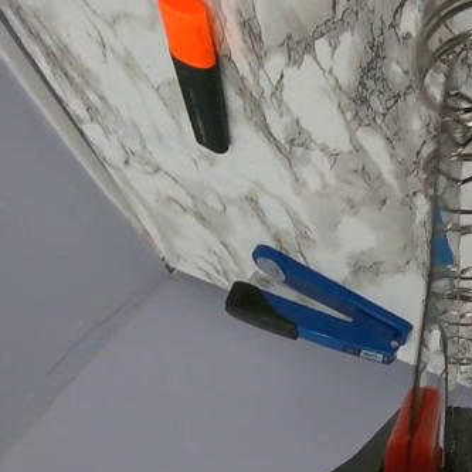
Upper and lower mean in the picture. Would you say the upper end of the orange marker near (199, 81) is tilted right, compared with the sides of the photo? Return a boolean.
False
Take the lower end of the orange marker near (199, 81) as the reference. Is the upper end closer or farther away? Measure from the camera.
Closer
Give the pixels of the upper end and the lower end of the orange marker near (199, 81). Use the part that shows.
(182, 0) and (215, 153)
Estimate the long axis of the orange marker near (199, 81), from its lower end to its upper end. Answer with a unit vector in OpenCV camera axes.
(-0.09, -0.56, -0.83)
